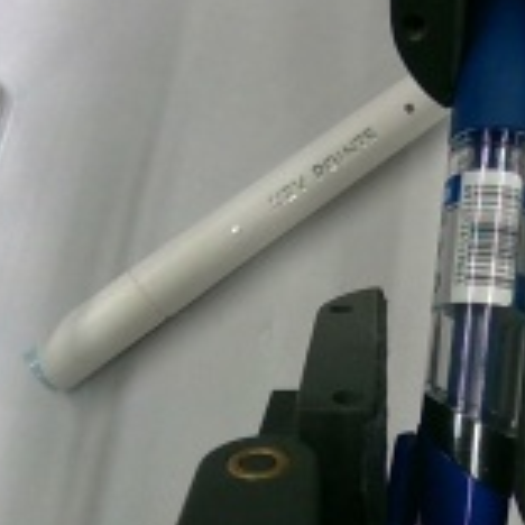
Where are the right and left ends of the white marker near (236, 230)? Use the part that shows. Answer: (433, 93) and (35, 372)
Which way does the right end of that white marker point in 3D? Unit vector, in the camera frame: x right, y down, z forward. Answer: [0.81, -0.58, 0.10]
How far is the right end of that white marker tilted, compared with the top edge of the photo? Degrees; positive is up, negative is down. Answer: 35
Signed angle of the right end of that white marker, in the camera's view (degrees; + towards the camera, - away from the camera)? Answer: -6
